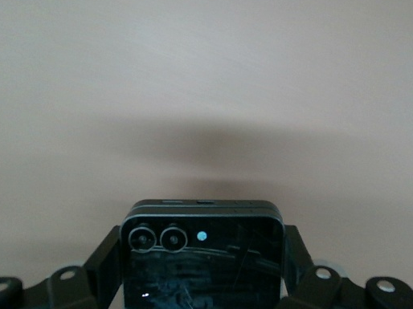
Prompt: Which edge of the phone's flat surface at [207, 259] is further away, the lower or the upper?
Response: Lower

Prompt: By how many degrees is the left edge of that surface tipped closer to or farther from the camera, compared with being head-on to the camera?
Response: Closer by 1°

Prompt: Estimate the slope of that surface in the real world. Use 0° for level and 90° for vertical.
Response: 5°

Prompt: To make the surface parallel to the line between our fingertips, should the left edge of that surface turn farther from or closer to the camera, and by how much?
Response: Turn it farther from the camera by 4°

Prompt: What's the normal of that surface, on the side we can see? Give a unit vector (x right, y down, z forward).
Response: (0.00, 0.13, -0.99)

